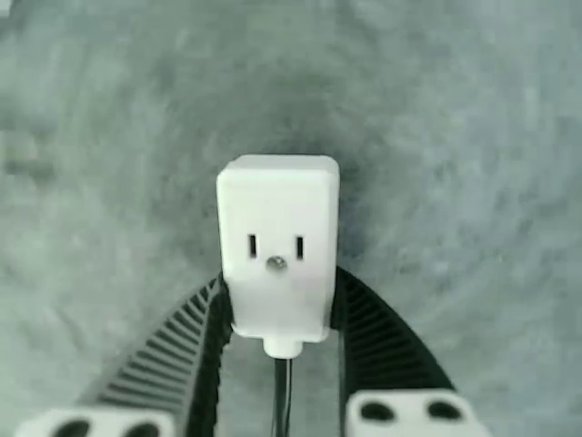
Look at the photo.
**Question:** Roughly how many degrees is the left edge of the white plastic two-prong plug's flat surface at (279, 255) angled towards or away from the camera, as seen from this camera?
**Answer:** 6 degrees away

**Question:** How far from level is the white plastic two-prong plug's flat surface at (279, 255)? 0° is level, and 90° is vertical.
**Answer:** 9 degrees

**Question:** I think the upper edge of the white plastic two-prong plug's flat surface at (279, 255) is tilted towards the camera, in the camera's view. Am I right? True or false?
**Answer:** True

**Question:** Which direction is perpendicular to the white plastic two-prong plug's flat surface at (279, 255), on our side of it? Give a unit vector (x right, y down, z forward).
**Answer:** [-0.08, 0.35, -0.93]

